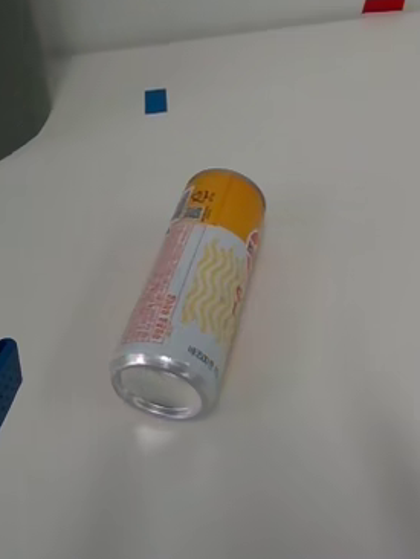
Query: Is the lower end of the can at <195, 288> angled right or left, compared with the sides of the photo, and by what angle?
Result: left by 17°
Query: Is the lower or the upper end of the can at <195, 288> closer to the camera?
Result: lower
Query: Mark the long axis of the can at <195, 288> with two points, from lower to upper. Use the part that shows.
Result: <157, 414> and <230, 170>
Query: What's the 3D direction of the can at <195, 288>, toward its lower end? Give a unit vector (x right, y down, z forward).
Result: [-0.22, 0.78, -0.58]
